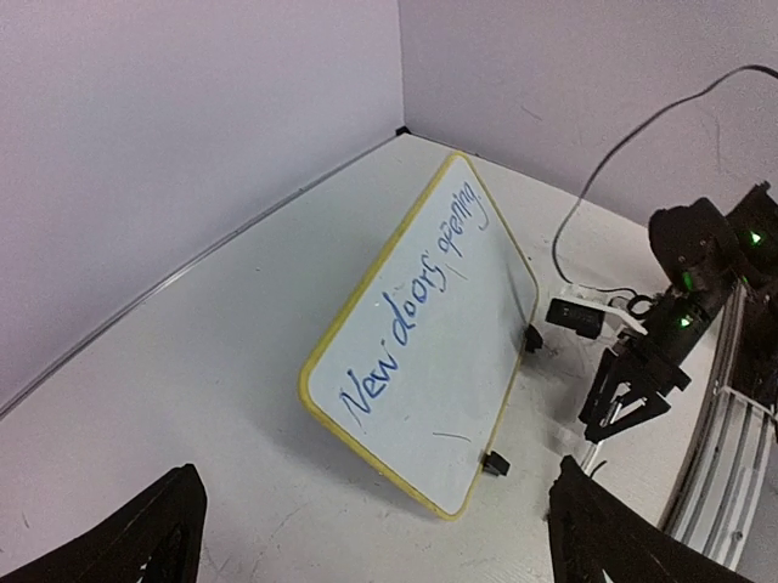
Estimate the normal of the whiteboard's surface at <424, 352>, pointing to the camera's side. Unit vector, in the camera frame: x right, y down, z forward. x=0.71, y=-0.13, z=-0.69
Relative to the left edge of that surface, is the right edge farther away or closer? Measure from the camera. farther away
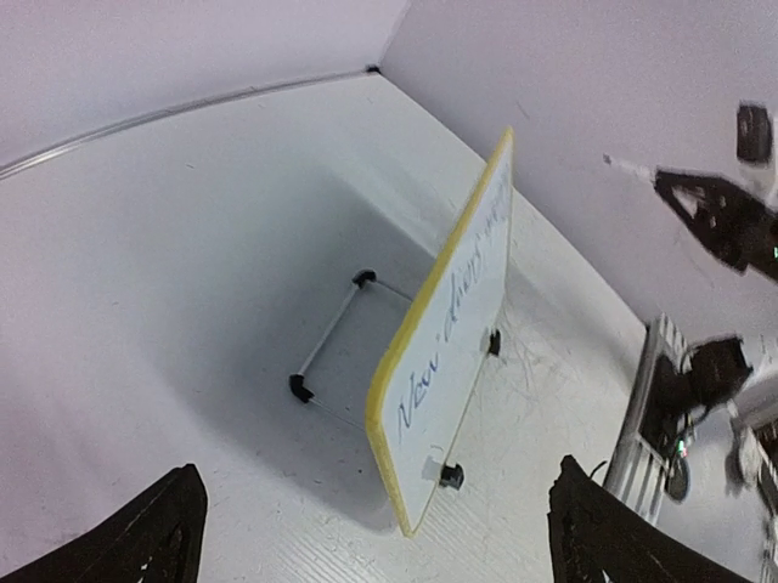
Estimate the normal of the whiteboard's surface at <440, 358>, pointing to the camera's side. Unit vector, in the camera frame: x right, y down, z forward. x=0.91, y=0.19, z=-0.38
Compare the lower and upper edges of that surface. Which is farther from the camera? lower
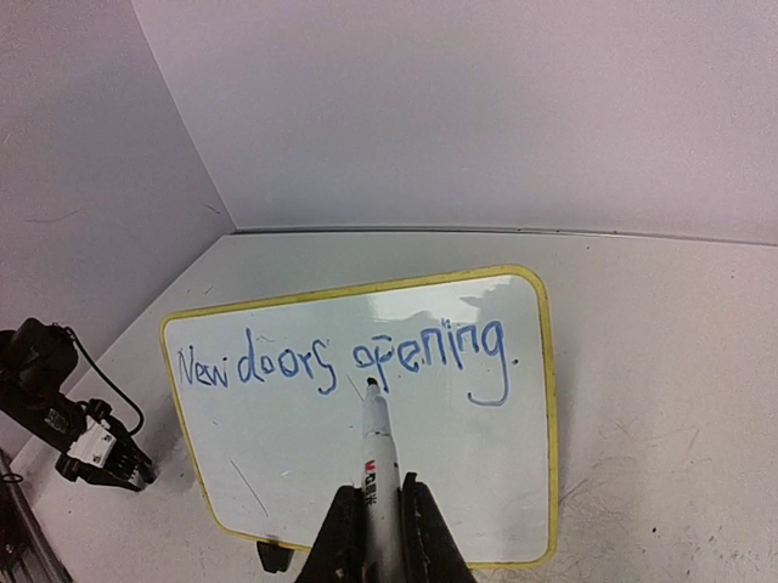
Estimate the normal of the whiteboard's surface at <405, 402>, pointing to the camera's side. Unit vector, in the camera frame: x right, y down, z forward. x=-0.31, y=0.12, z=-0.94
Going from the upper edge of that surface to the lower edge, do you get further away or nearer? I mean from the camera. further away
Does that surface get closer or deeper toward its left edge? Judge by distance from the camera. deeper
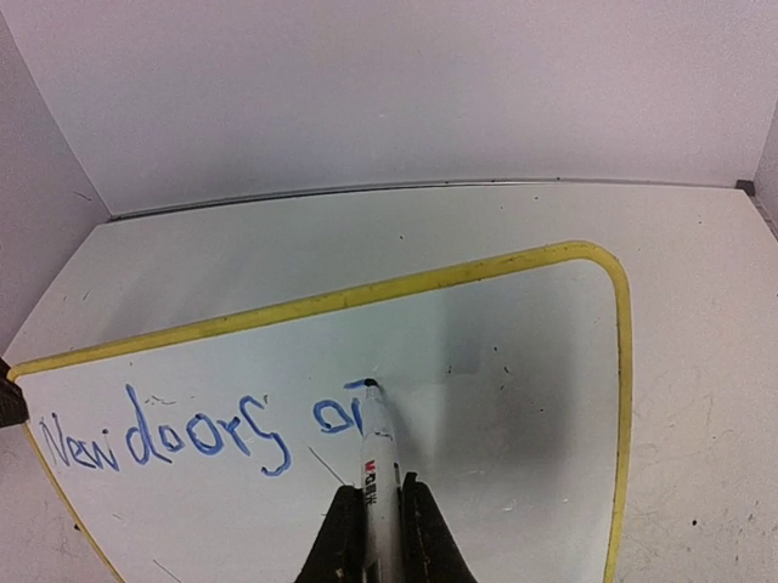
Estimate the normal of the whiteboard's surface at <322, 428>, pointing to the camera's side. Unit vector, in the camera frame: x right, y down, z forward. x=-0.07, y=0.22, z=-0.97
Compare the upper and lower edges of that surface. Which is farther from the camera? lower
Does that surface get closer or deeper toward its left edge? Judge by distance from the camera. deeper
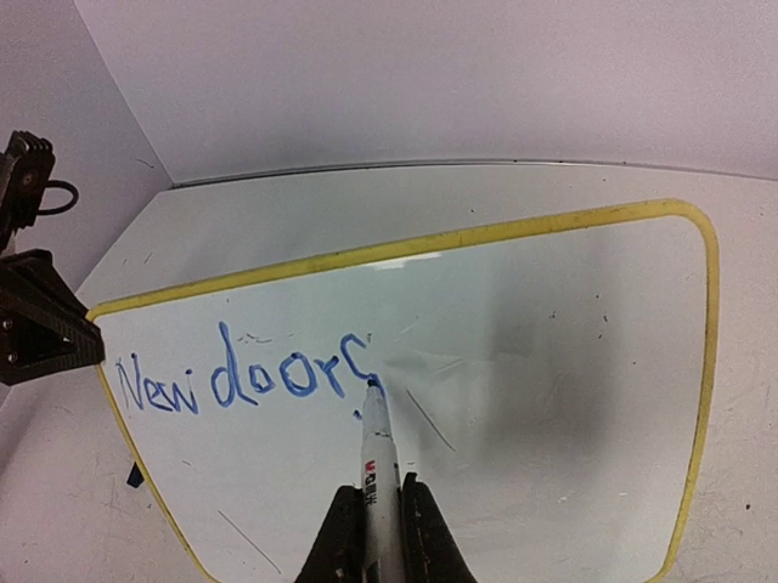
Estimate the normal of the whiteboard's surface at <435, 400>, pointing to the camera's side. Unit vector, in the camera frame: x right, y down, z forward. x=-0.20, y=0.25, z=-0.95
